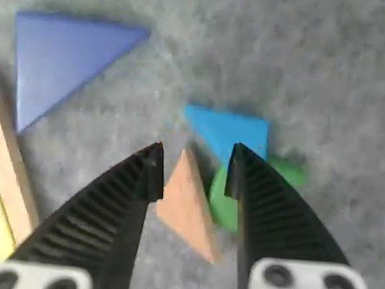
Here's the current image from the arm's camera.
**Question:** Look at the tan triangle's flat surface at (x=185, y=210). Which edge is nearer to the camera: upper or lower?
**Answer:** Upper

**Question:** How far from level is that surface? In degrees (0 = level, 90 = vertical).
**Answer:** 30°

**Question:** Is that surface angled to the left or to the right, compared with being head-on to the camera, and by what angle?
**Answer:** 29° left

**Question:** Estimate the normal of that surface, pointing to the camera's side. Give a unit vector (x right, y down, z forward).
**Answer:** x=-0.44, y=0.18, z=-0.88

